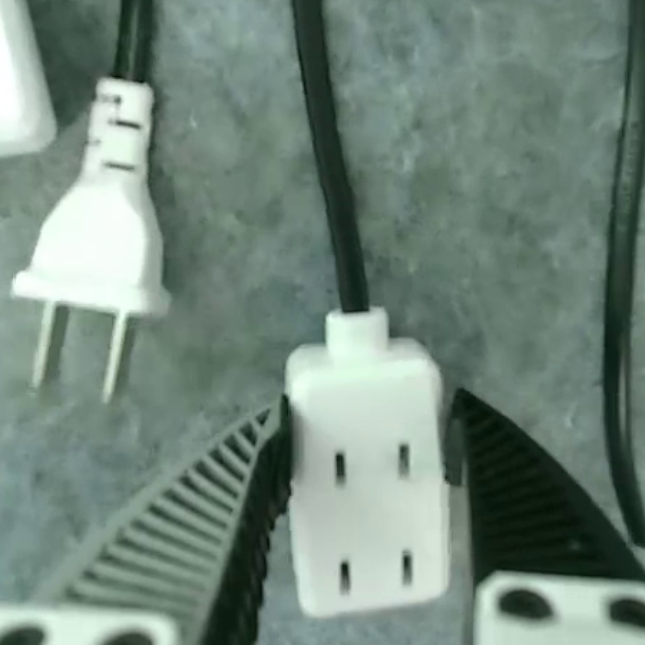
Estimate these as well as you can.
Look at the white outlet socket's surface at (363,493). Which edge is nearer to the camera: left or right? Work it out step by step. Normal (right, down, forward): (0.08, 0.18, -0.98)
Result: Left
